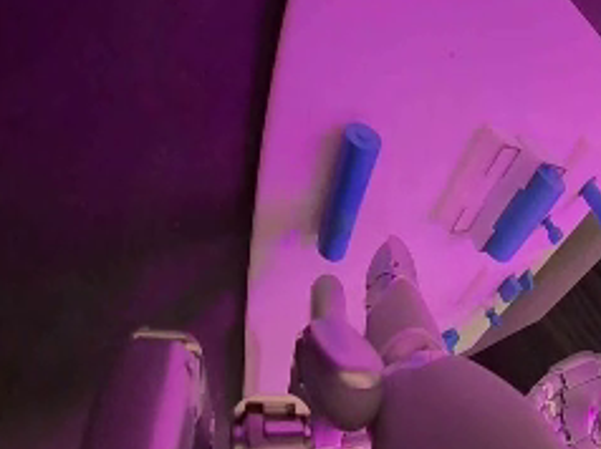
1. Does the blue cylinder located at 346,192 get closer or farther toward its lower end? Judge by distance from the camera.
farther
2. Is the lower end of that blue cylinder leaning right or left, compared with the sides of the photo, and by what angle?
17 degrees left
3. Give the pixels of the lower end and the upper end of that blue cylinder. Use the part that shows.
327,259 and 367,126
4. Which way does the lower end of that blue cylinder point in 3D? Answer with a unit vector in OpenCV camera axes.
(-0.17, 0.71, 0.68)
